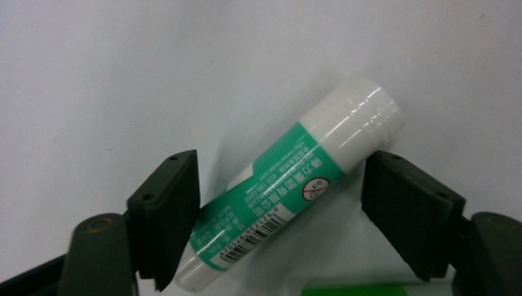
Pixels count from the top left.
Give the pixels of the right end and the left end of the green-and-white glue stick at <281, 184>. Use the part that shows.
<385, 92> and <174, 279>
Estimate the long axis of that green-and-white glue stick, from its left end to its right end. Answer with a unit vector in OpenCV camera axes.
(0.72, -0.67, -0.16)
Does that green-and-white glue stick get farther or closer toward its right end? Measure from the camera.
closer
